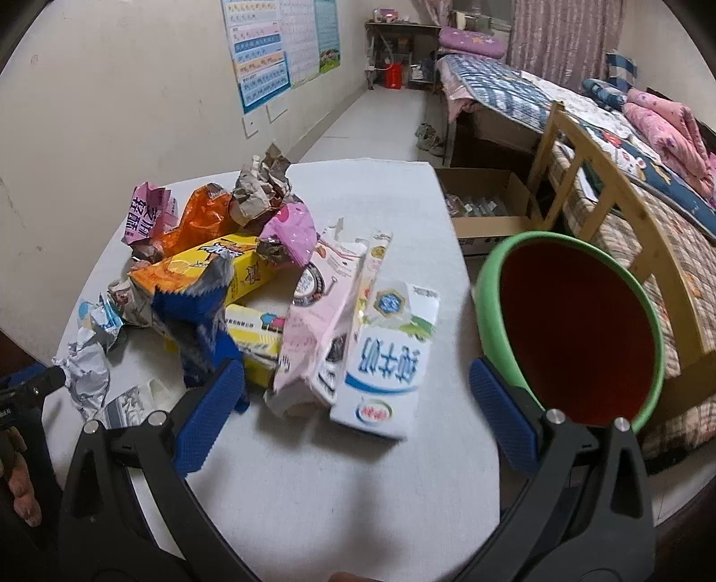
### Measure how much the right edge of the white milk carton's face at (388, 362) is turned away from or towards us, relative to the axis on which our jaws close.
towards by 2 degrees

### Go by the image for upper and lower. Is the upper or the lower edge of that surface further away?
upper

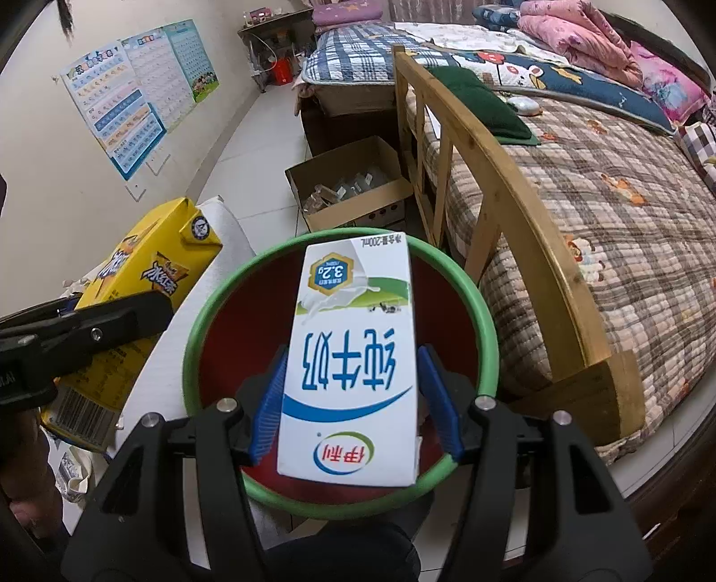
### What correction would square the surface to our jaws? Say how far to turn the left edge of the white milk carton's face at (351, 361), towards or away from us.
turn it towards us by 14 degrees

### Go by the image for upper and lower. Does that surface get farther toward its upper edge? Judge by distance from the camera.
yep

